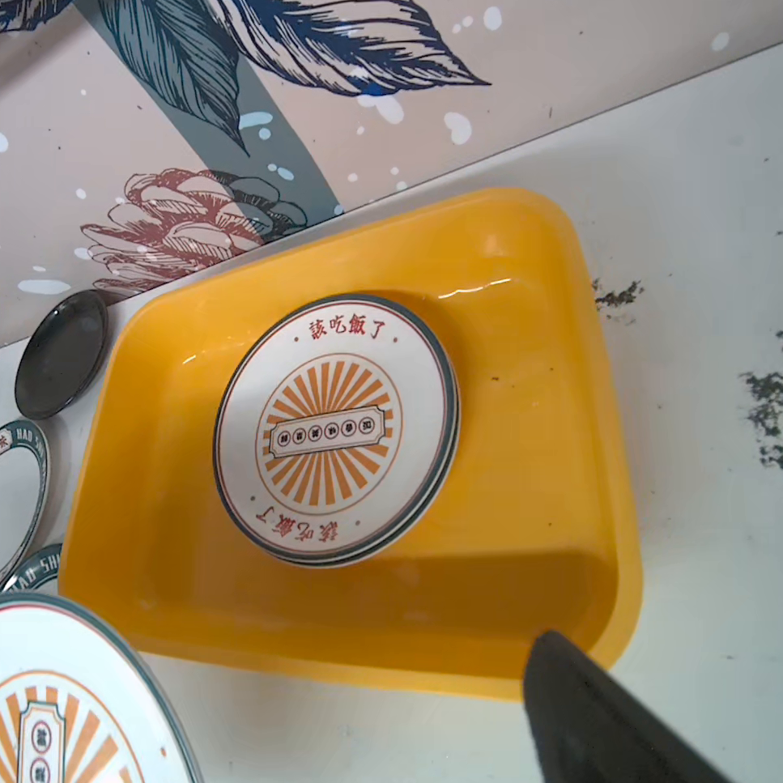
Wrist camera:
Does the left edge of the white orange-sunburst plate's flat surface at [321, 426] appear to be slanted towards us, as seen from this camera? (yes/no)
No.
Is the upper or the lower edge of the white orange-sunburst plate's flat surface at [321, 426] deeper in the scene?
The upper edge.
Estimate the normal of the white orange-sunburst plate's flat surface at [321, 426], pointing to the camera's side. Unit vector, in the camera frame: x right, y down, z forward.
x=-0.37, y=-0.41, z=-0.84
